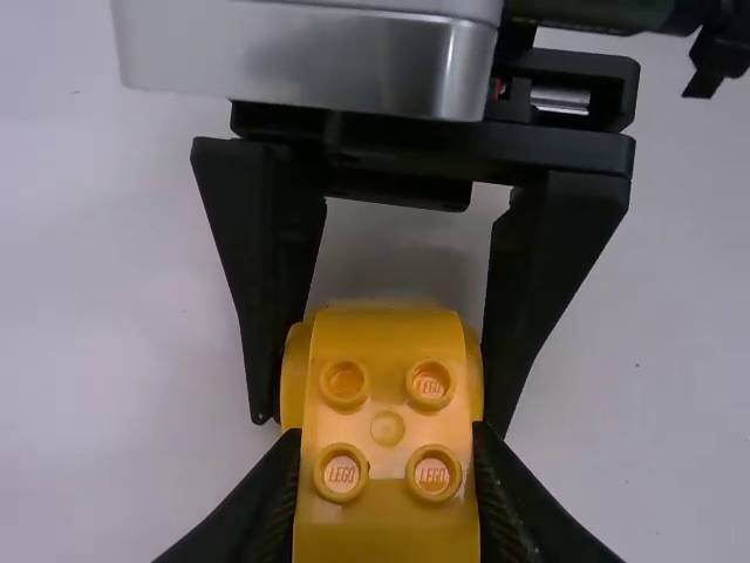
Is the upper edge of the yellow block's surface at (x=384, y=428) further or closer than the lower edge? Further
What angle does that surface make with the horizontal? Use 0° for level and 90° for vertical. 1°
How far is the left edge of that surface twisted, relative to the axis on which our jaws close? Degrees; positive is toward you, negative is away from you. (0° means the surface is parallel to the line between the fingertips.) 2
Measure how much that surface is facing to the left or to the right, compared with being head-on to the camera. Right by 2°
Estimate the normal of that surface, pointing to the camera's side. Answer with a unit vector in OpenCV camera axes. [0.01, -0.55, -0.83]
